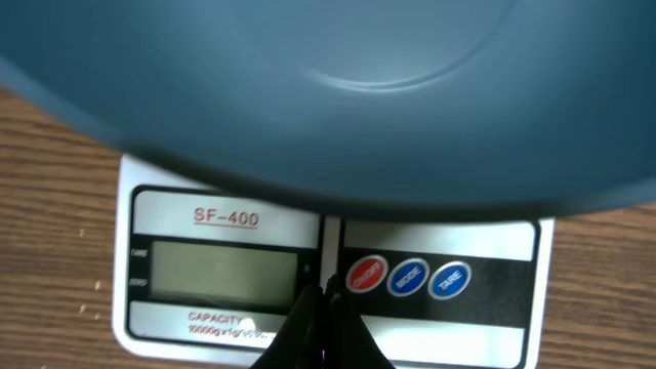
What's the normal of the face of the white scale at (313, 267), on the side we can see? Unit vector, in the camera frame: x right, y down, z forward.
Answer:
x=-0.03, y=0.03, z=-1.00
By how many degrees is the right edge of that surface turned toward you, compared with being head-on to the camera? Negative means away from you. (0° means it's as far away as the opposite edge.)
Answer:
4
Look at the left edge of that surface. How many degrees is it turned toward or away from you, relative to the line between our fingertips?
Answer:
1 deg away from me.
